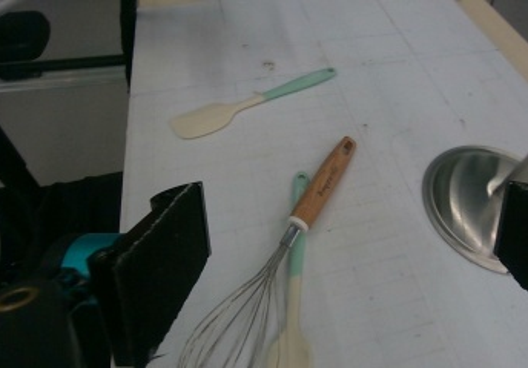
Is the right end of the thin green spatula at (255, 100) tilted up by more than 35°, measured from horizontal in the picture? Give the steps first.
Ends: right (334, 70); left (174, 132)
Result: No
